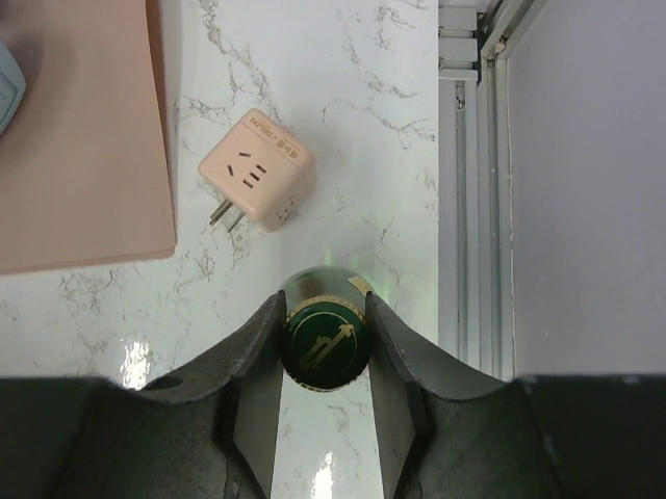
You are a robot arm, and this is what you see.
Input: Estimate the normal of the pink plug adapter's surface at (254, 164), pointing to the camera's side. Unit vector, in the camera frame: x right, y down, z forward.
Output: (-0.01, -0.12, -0.99)
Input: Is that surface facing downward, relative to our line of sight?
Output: No
